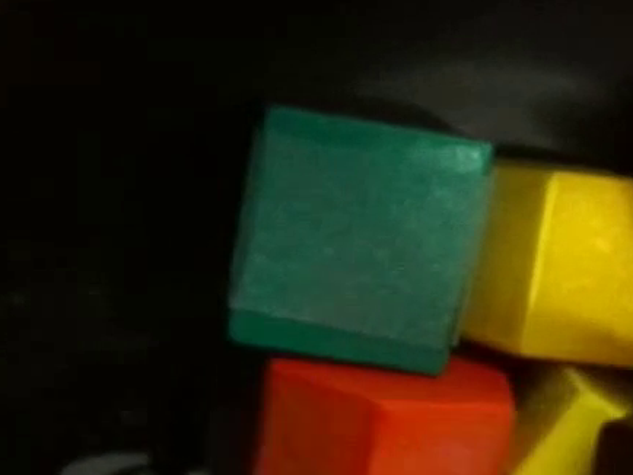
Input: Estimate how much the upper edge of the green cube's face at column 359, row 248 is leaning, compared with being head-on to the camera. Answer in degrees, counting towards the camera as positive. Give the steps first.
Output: Normal (right, down, forward): [0.07, 0.05, -1.00]
Result: 3
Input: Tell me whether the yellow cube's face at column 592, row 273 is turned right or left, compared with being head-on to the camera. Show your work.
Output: Normal (right, down, forward): [0.31, 0.14, -0.94]
Result: Right
